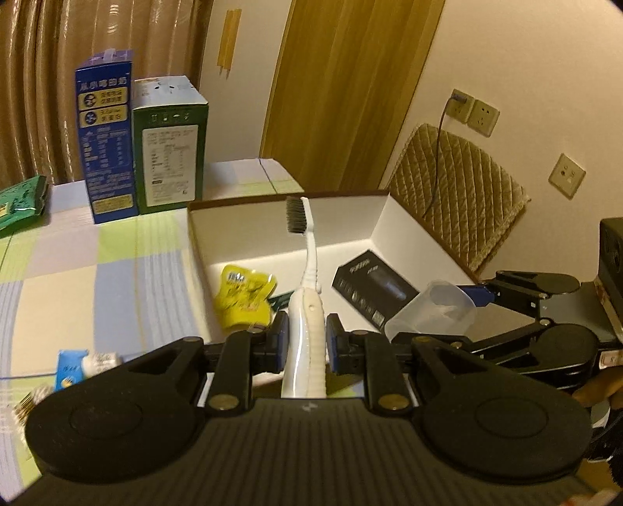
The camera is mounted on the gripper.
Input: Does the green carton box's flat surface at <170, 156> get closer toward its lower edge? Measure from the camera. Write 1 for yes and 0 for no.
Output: 0
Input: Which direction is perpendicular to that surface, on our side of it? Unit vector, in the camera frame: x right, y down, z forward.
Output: x=0.48, y=0.67, z=-0.56
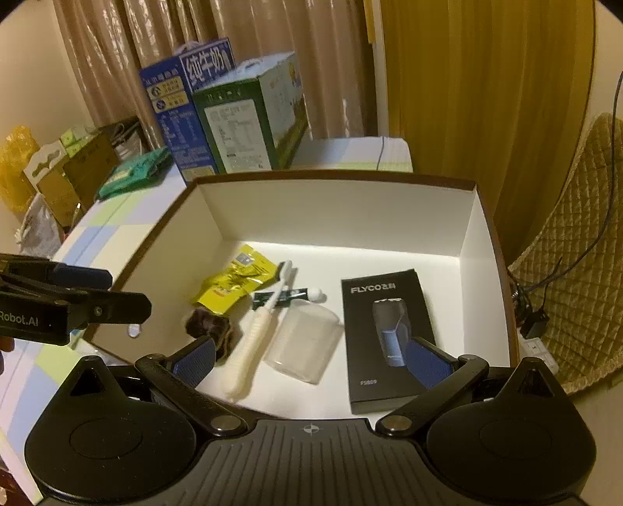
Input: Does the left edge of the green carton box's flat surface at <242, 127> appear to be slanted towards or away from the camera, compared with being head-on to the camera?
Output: away
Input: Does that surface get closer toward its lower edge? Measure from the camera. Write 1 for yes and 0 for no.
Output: 0
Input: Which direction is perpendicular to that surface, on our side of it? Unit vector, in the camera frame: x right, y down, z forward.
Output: x=-0.17, y=0.74, z=-0.65
